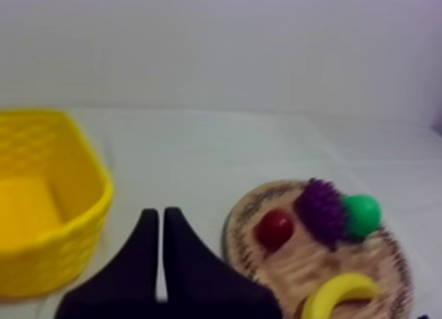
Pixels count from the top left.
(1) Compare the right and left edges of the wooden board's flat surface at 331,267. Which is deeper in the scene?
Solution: right
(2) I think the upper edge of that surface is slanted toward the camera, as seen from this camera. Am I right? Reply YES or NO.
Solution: NO
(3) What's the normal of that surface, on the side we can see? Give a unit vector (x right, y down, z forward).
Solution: [0.19, -0.85, -0.50]
